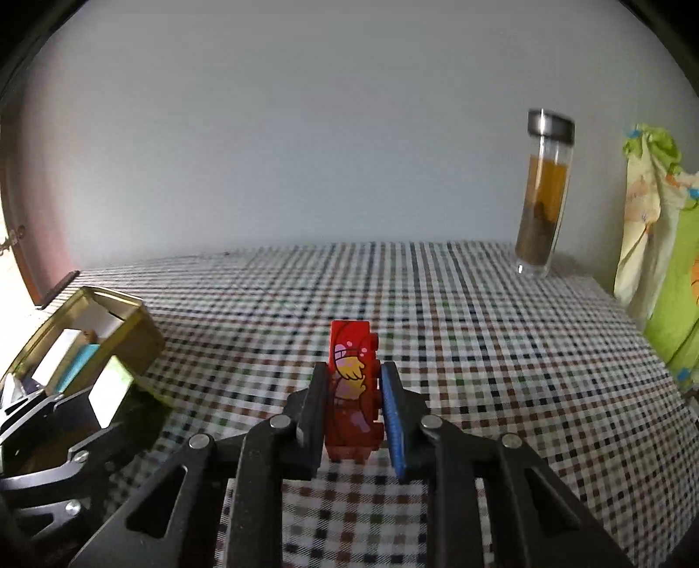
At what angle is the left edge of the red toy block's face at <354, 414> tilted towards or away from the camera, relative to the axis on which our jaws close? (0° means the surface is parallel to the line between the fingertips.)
towards the camera by 1°
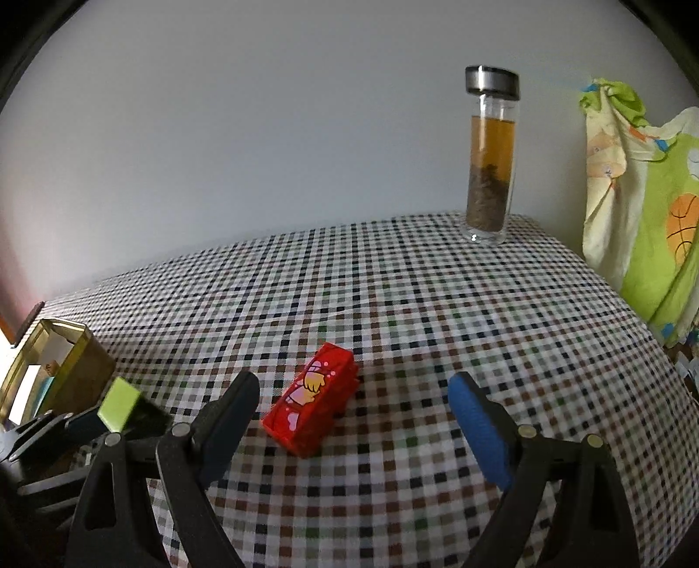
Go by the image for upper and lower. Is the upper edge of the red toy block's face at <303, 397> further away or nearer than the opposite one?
further away
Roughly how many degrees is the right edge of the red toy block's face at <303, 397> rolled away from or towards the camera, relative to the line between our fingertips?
towards the camera by 5°
